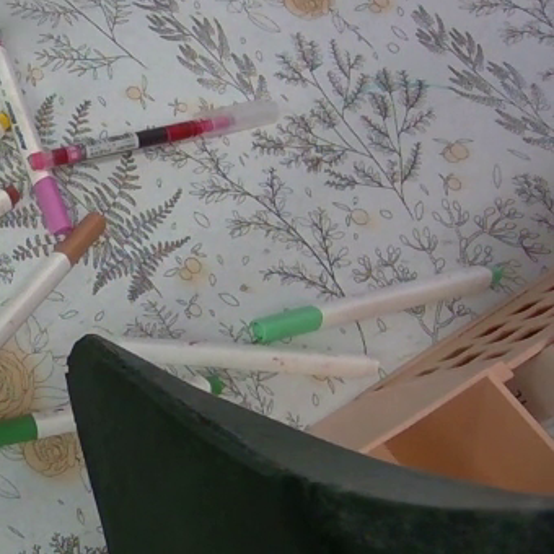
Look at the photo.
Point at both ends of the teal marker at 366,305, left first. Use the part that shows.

250,332 and 504,274

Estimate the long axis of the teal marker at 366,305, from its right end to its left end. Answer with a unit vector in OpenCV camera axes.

(-0.85, 0.23, -0.48)

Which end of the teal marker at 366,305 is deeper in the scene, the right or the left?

The right end

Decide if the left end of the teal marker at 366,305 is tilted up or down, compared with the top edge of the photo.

Down

